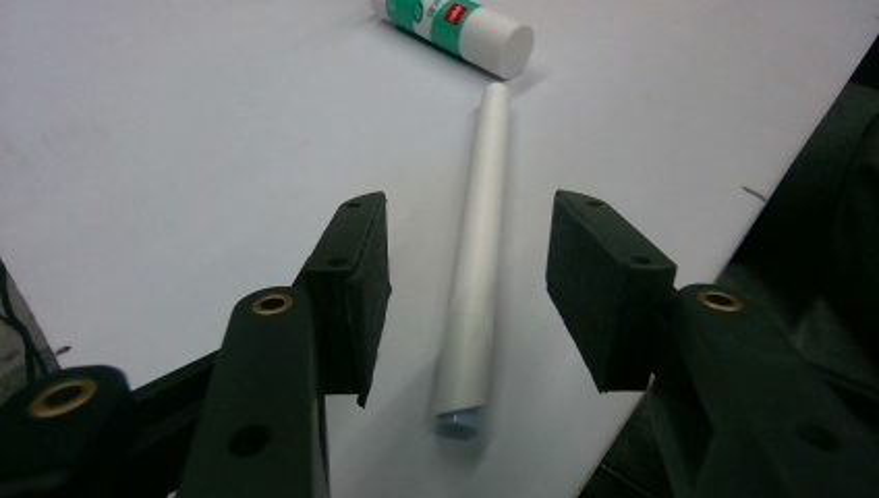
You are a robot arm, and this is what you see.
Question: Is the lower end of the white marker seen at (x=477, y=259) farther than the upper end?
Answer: No

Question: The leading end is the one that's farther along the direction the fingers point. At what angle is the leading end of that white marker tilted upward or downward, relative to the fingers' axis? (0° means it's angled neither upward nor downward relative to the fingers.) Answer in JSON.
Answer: {"direction": "up", "degrees": 33}

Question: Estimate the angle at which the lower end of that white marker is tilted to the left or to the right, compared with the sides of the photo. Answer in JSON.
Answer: {"direction": "left", "degrees": 7}

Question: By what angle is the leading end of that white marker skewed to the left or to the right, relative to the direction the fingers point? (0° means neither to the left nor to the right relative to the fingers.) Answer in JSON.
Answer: {"direction": "right", "degrees": 10}

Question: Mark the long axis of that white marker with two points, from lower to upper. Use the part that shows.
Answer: (x=456, y=437) and (x=498, y=83)

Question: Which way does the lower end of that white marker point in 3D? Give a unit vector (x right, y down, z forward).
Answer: [-0.15, 0.76, -0.63]

